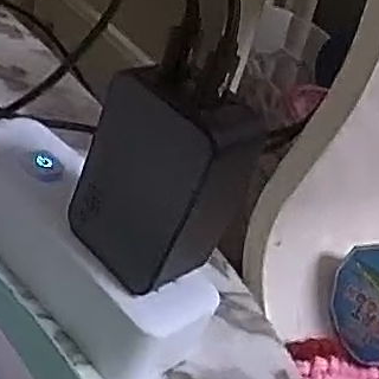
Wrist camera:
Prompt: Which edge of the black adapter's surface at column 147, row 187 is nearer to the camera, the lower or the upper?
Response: Upper.

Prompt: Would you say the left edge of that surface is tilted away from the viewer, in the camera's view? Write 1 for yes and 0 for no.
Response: 1

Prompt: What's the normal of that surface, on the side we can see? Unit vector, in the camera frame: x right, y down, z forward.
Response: [-0.53, 0.24, -0.81]

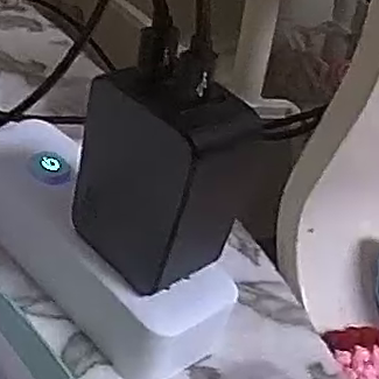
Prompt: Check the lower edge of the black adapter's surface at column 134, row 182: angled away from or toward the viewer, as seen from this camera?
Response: Away.

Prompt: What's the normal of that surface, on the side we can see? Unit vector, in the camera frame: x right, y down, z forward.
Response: [-0.61, 0.32, -0.73]

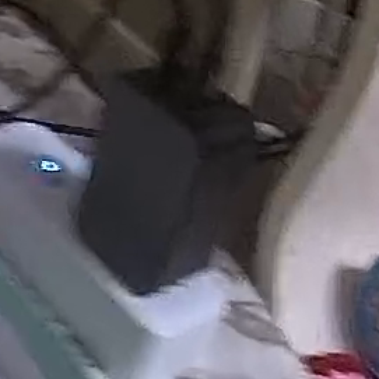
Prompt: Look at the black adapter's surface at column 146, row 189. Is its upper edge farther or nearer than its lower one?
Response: Nearer.

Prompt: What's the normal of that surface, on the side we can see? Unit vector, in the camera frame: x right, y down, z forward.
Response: [-0.56, 0.24, -0.79]

